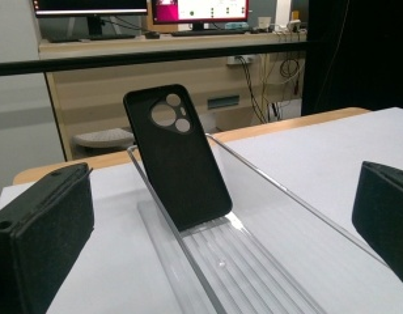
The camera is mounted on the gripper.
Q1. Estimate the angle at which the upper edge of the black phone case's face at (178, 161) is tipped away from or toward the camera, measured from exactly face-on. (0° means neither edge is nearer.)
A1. away by 20 deg

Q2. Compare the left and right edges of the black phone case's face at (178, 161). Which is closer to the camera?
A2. left

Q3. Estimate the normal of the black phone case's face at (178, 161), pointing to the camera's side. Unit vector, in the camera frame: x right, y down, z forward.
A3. x=0.28, y=-0.36, z=-0.89

